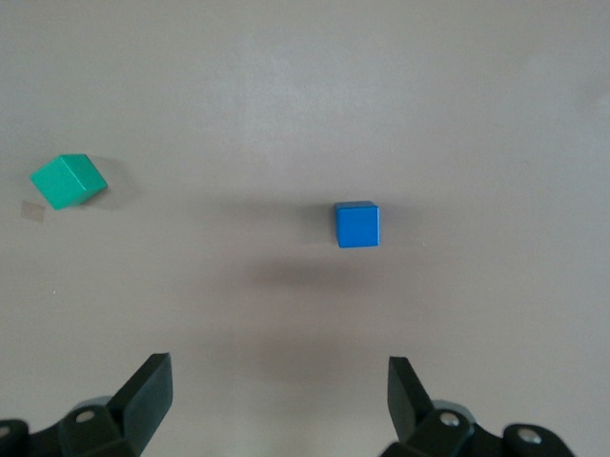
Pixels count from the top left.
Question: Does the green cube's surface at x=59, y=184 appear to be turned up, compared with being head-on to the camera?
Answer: no

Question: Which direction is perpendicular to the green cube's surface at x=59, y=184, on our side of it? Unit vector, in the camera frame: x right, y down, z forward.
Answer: (0.00, 0.24, -0.97)

